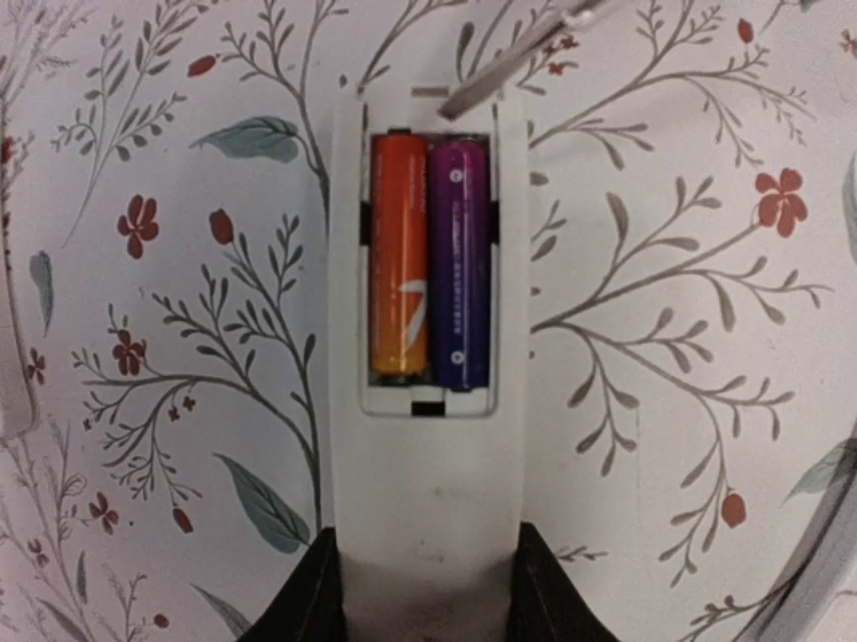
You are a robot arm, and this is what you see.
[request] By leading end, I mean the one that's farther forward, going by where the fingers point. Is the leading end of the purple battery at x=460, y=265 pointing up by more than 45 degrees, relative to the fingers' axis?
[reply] Yes.
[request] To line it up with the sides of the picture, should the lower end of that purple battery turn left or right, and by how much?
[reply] Turn it left by 1 degree.
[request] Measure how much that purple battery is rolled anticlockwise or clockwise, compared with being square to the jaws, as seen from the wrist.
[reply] 0 degrees.
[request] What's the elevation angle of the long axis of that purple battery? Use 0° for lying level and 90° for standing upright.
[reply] 1 degree.
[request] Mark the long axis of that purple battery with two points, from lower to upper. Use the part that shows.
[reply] x=460, y=391 and x=458, y=139
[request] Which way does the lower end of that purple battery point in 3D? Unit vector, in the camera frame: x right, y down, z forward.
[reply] (0.01, 1.00, 0.06)
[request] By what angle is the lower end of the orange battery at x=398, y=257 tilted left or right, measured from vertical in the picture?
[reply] Left by 1 degree.
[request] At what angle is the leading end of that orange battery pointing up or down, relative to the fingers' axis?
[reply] Up by 67 degrees.
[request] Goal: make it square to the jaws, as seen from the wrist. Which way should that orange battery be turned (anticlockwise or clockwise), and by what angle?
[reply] Turn it anticlockwise by 1 degree.
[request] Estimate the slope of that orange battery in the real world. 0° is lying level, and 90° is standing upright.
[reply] 1 degree.
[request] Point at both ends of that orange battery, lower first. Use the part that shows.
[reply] x=398, y=383 and x=400, y=131
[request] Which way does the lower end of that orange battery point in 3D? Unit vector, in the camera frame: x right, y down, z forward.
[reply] (-0.01, 1.00, 0.05)
